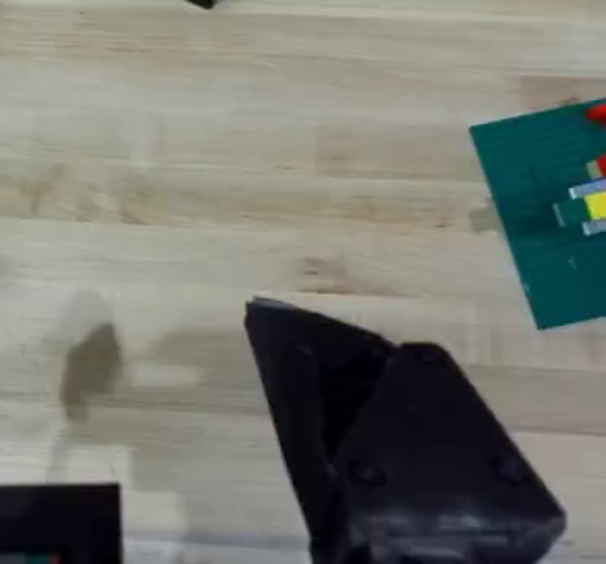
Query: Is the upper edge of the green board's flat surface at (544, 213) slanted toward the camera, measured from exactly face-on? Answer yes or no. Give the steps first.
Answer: Normal (right, down, forward): (0.24, -0.16, -0.96)
Result: no
